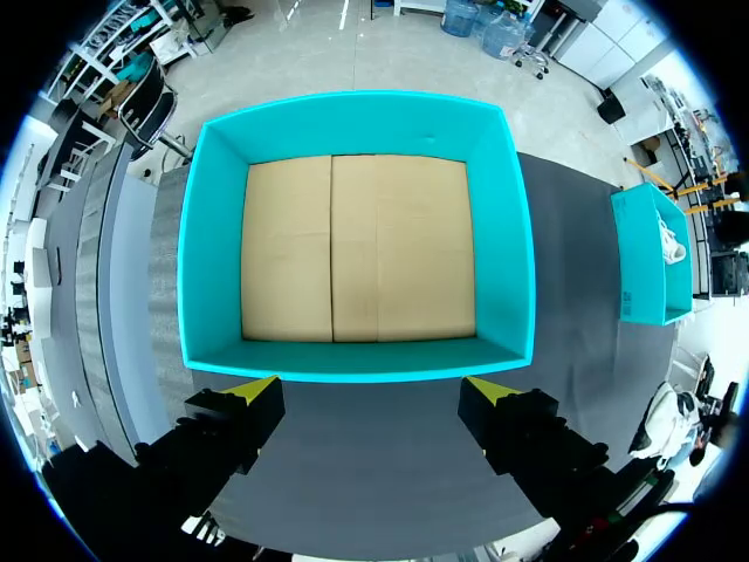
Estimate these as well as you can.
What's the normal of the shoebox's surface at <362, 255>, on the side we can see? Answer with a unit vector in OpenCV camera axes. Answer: x=0.03, y=-0.03, z=-1.00
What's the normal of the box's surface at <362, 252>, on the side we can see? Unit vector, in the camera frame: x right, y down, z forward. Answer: x=0.03, y=-0.03, z=-1.00
